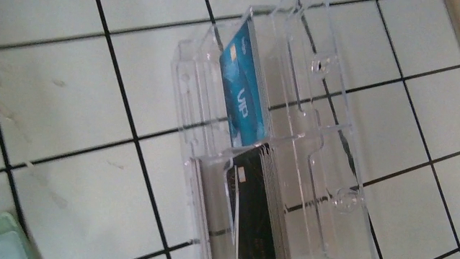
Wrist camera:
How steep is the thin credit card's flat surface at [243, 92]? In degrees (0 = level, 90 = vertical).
78 deg
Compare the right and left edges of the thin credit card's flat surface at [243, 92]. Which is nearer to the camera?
right
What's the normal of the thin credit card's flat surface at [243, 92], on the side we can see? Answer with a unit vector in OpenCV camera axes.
[-0.89, 0.02, -0.45]
